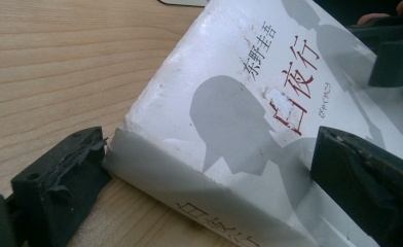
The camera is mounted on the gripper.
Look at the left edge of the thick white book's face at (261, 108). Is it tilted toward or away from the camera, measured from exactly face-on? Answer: Toward
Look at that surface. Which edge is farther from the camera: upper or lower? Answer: Upper
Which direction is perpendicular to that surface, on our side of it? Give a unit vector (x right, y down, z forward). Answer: x=0.46, y=-0.30, z=-0.84
